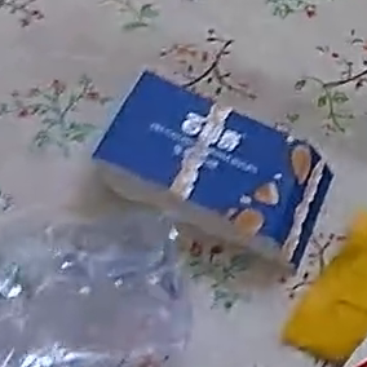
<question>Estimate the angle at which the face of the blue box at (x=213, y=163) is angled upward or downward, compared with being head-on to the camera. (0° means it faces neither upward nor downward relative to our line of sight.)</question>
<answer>33 degrees up</answer>
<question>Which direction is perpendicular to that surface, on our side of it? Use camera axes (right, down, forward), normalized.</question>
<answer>(0.08, -0.52, -0.85)</answer>
